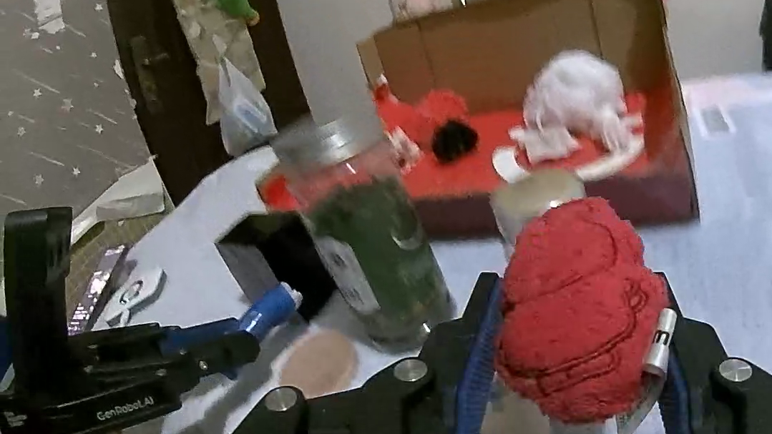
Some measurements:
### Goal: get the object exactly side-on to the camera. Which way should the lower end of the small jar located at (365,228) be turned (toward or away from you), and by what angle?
Turn it toward me by 23 degrees.

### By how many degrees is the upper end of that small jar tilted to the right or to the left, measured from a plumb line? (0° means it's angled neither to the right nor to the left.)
Right by 2 degrees.

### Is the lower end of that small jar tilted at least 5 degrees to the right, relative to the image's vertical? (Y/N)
Y

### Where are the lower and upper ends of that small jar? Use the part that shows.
(419,340) and (322,111)

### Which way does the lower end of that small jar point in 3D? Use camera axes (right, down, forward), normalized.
x=0.35, y=0.87, z=0.36

